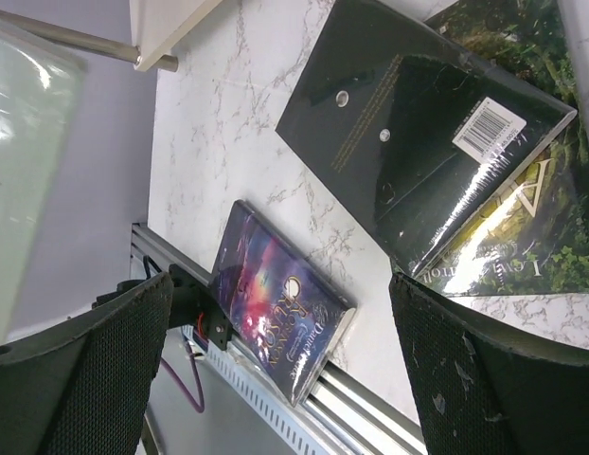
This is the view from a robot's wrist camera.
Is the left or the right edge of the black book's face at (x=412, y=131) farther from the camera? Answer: The left edge.
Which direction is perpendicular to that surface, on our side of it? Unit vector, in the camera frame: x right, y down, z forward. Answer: [-0.73, 0.06, -0.68]
